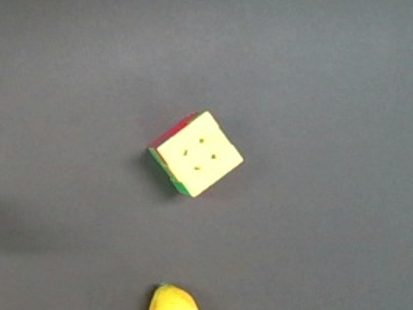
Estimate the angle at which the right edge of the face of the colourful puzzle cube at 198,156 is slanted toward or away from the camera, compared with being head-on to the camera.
8° away

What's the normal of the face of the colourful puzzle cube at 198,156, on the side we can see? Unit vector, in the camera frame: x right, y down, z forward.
x=0.16, y=0.04, z=-0.99

